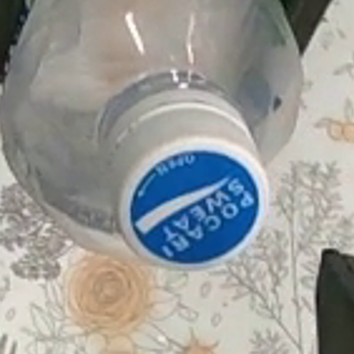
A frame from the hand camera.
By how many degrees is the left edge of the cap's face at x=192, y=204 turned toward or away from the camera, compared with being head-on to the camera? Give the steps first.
Normal (right, down, forward): x=0.19, y=0.43, z=-0.88
Result: Toward the camera by 13°.
